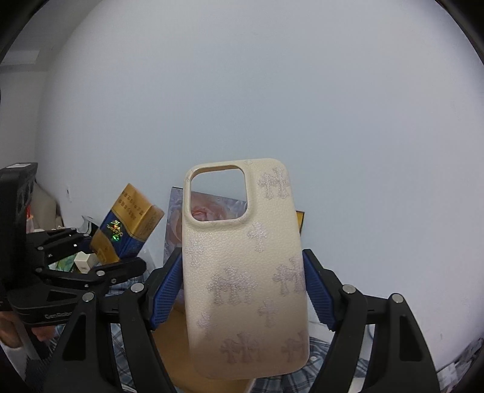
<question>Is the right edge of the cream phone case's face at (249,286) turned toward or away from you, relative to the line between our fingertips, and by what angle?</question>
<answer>1° toward</answer>
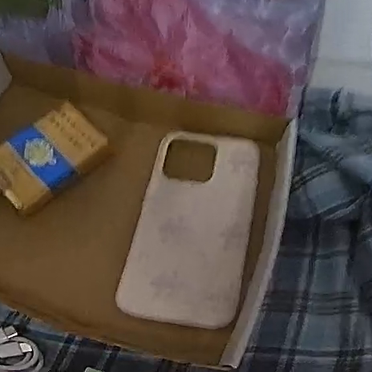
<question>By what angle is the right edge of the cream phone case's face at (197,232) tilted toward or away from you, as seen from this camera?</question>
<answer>0°</answer>
